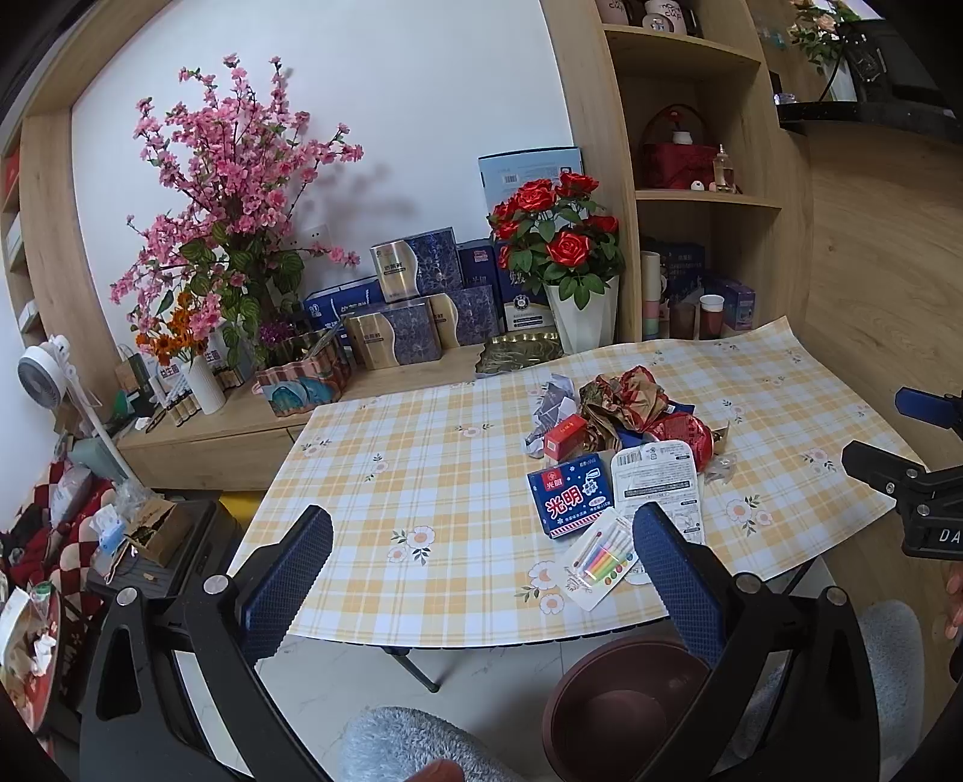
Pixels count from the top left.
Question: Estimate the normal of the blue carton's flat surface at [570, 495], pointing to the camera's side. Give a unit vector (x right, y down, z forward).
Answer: x=0.05, y=-0.16, z=-0.99

